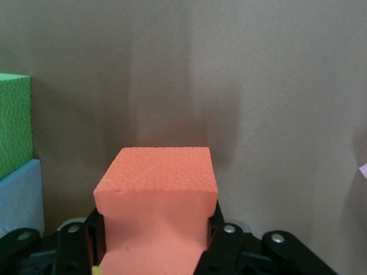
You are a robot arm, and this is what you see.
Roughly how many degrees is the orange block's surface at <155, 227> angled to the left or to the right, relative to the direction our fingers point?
1° to the left
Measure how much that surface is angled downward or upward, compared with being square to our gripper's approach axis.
10° downward
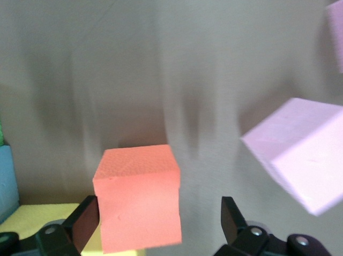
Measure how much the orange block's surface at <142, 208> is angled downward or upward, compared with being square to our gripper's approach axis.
3° downward
